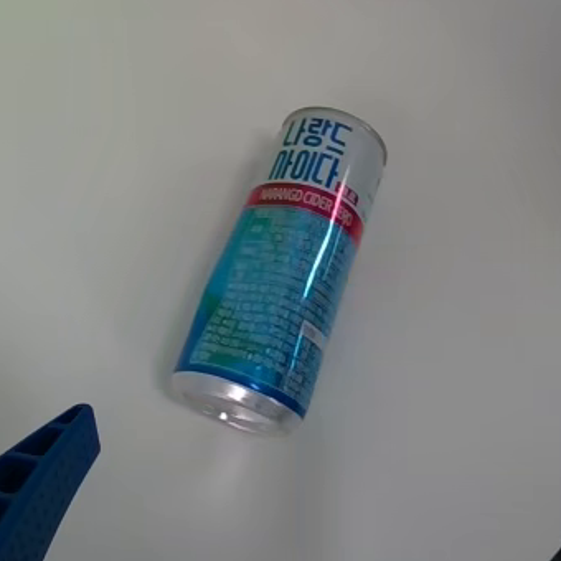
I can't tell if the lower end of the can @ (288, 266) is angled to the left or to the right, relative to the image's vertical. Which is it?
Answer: to the left
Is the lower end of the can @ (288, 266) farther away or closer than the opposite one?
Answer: closer
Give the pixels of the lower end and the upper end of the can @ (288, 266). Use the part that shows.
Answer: (227, 424) and (347, 113)
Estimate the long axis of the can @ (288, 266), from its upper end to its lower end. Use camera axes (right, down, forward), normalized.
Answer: [-0.33, 0.87, -0.37]
